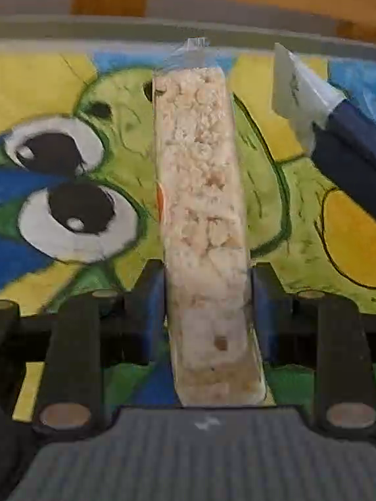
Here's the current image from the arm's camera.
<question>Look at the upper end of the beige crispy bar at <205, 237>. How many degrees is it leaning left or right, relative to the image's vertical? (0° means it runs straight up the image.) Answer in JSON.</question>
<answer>{"direction": "left", "degrees": 5}</answer>
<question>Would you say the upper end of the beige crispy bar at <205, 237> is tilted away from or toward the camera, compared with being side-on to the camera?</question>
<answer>Away</answer>
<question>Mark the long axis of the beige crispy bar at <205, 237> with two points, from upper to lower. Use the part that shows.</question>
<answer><191, 68> and <220, 406></answer>
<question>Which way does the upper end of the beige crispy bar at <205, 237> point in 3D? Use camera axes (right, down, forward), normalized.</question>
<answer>[-0.06, -0.93, 0.36]</answer>
